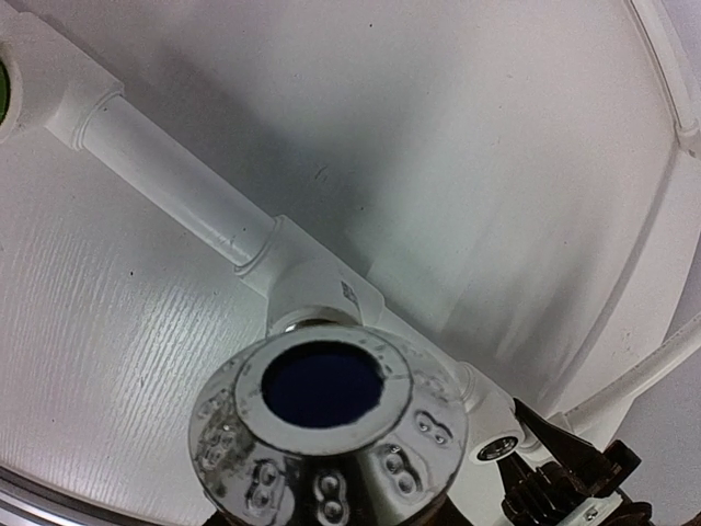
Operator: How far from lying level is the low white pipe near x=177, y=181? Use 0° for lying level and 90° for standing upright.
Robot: 0 deg
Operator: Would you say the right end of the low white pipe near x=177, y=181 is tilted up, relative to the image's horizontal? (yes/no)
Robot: no
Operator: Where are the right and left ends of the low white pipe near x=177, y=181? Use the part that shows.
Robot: x=262, y=248 and x=93, y=112
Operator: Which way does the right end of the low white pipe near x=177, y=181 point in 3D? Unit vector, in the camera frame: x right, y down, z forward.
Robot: x=0.69, y=0.57, z=0.44
